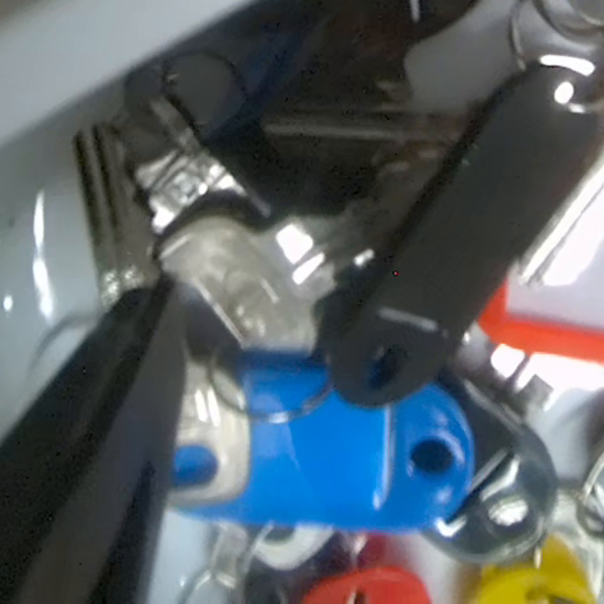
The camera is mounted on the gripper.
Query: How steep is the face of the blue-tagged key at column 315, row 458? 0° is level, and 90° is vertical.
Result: 4°.
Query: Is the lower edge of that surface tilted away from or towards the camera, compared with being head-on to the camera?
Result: Away.
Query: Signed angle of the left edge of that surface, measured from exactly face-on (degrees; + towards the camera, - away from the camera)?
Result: -3
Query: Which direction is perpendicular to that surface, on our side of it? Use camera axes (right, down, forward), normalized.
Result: (-0.06, 0.58, -0.81)
